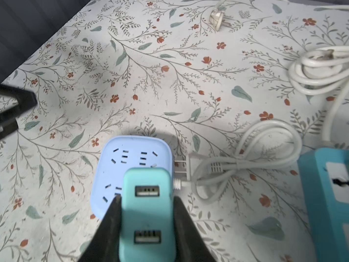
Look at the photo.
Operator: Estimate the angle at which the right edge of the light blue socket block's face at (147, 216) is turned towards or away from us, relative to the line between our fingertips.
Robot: towards us by 1 deg
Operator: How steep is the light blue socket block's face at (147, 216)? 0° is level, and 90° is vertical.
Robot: 13 deg
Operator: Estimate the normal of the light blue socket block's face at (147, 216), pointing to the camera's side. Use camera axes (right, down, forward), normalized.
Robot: x=0.13, y=-0.28, z=-0.95
